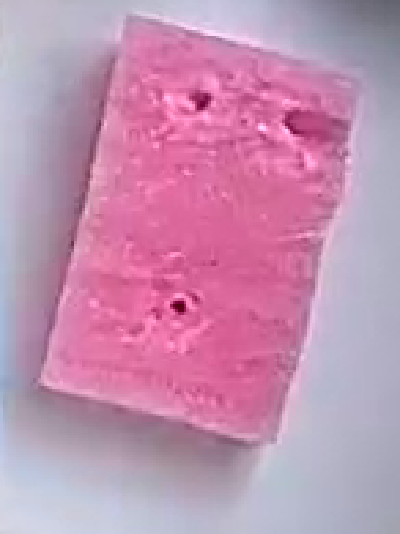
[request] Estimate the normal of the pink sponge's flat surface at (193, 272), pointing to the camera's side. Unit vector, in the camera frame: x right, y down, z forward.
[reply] x=0.08, y=0.00, z=-1.00
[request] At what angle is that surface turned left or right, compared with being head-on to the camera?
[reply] right by 4°
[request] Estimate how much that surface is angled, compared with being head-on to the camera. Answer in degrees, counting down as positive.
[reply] 0
